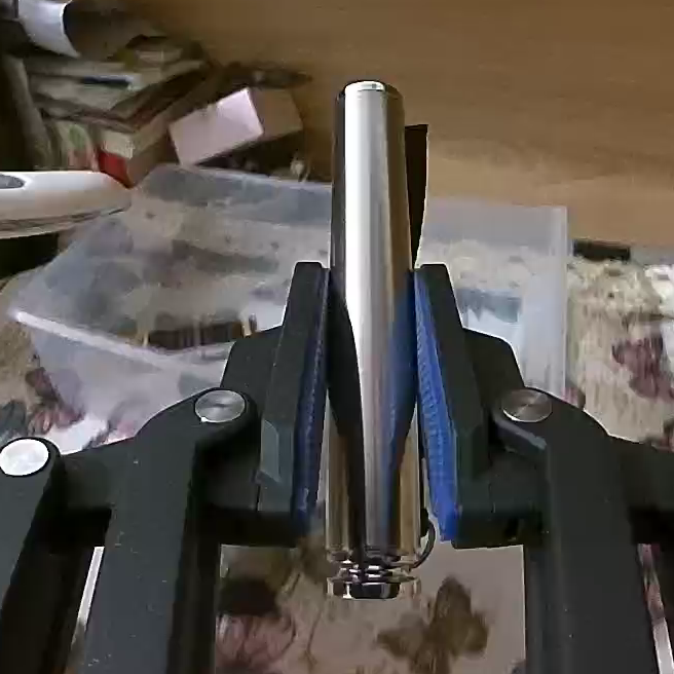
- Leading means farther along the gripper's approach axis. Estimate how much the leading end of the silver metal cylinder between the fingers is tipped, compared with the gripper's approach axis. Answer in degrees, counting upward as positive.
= 40
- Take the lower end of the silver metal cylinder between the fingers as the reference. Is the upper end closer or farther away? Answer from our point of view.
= Farther away
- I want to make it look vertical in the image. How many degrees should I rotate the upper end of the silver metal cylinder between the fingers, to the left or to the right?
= Turn it 1 deg right
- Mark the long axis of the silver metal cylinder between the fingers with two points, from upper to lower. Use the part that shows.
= <366, 81> and <377, 598>
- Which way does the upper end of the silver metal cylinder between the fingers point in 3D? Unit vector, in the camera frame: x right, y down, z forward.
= (0.00, -0.96, 0.28)
